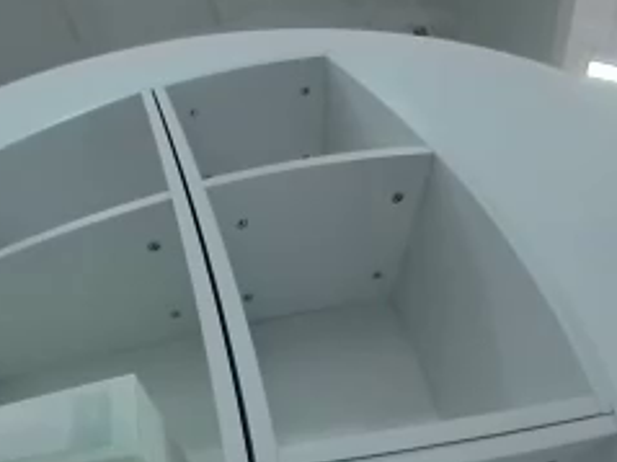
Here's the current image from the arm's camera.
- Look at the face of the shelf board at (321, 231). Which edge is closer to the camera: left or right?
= The left edge.
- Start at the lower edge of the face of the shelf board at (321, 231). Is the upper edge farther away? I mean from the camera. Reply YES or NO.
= NO
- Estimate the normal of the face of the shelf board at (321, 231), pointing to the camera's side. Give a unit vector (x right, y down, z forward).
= [0.32, 0.61, -0.72]
